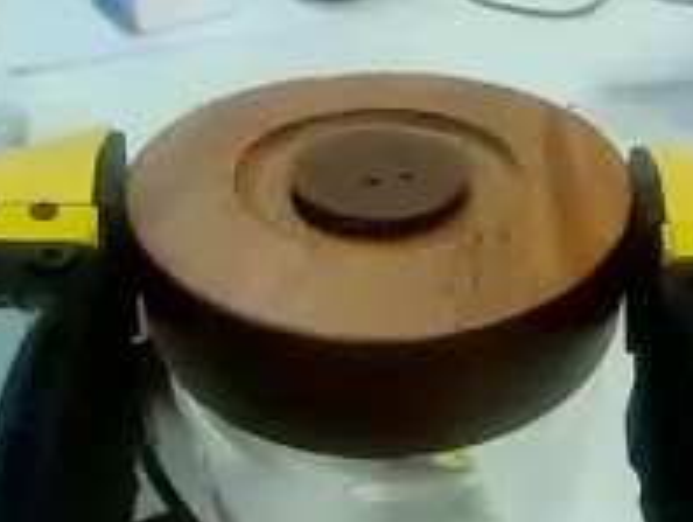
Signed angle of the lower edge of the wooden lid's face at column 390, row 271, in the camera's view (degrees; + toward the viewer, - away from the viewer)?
44

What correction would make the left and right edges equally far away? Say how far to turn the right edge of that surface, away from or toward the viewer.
0 degrees.

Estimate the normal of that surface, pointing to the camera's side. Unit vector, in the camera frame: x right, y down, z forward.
(-0.02, -0.70, -0.71)

